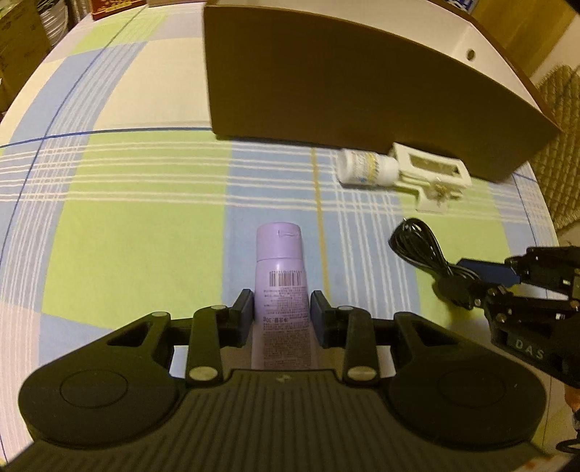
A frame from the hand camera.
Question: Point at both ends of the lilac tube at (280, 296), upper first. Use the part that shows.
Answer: (279, 222) and (281, 369)

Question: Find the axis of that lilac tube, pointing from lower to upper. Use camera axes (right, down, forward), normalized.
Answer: [-0.02, -0.93, 0.36]

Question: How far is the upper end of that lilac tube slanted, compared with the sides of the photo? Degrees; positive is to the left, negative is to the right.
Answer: 1

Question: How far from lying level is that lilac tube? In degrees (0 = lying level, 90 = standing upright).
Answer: 1 degree

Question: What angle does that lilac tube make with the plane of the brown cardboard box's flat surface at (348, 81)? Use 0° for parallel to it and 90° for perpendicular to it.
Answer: 88 degrees

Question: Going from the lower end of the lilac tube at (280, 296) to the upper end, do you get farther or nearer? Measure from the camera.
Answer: farther

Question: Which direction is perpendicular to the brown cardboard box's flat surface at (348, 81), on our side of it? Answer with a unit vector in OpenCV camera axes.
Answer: [-0.01, 0.94, -0.35]

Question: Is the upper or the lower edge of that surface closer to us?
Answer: the upper edge

